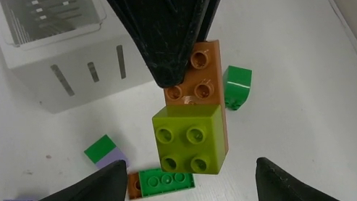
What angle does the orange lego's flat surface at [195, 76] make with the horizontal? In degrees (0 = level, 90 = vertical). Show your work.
Normal (right, down, forward): (-0.18, 0.21, -0.96)
Up: (0.12, -0.36, -0.93)
Result: 37 degrees
